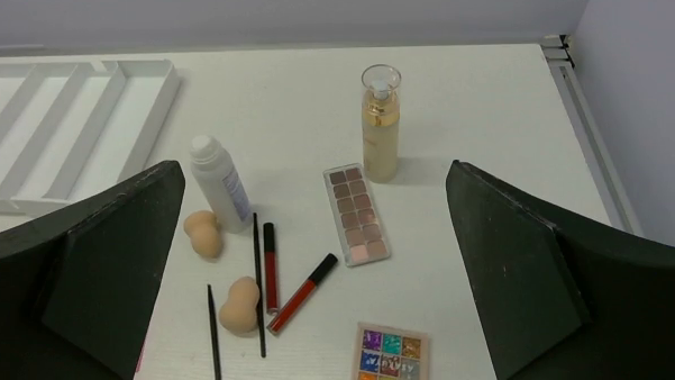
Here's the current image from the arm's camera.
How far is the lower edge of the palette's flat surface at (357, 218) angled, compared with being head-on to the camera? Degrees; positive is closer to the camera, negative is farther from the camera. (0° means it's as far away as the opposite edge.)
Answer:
28
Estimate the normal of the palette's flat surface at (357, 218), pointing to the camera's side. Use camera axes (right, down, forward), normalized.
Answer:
(-0.07, -0.52, -0.85)
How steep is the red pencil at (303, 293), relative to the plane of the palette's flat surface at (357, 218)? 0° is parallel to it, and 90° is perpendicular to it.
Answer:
0 deg.
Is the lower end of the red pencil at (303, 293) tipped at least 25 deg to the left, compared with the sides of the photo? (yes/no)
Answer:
Yes.
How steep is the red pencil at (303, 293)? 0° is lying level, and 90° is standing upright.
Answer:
1 deg.
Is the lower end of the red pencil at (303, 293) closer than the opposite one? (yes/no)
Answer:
Yes.
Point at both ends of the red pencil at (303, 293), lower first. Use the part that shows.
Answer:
(270, 332) and (334, 256)
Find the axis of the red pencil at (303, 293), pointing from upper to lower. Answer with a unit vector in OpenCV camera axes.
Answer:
(-0.63, 0.69, -0.36)
